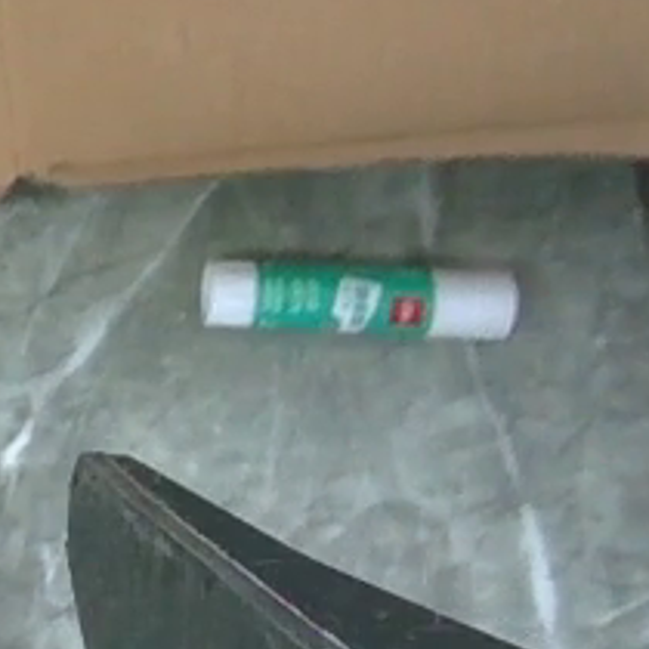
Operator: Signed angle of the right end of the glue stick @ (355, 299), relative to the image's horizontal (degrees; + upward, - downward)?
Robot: -3
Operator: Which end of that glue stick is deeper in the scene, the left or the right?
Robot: right
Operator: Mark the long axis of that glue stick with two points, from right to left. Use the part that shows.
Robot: (523, 307) and (201, 291)
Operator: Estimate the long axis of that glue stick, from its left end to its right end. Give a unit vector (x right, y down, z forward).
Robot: (0.98, 0.06, 0.20)
